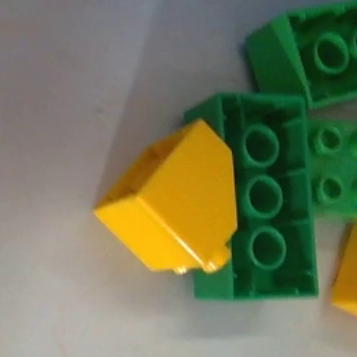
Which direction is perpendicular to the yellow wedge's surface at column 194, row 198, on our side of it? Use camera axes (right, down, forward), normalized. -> (0.50, -0.19, -0.84)
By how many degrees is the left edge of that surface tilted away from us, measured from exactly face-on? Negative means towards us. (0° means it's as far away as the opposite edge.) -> -32
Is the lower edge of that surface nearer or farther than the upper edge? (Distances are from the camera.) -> Nearer.
